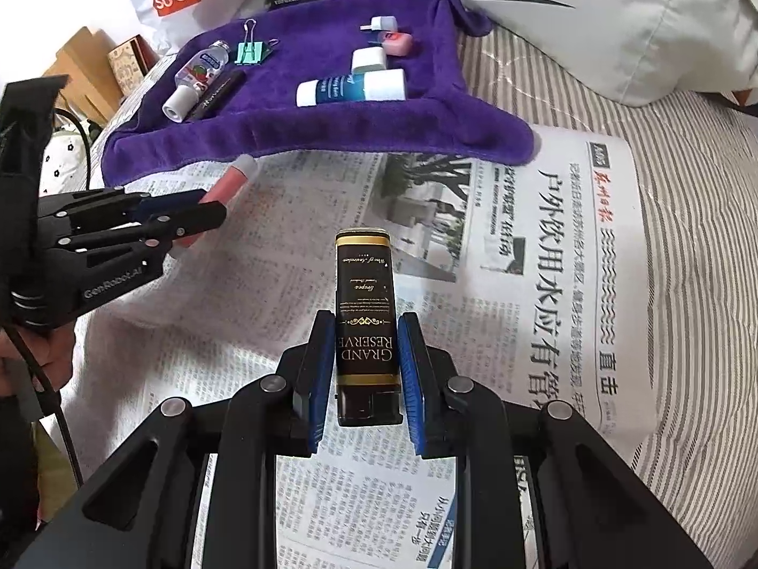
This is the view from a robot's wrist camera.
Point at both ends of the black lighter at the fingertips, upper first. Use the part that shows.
358,228 and 370,425
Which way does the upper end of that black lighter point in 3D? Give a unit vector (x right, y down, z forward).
(-0.07, -0.94, 0.33)
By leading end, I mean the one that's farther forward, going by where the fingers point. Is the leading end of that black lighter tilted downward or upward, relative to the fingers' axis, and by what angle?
47° up.
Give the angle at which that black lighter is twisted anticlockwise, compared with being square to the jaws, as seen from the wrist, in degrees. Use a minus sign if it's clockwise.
5
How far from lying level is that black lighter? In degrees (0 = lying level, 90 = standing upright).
1°.
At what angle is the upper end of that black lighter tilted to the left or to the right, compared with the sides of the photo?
3° left.
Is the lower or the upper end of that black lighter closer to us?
Lower.
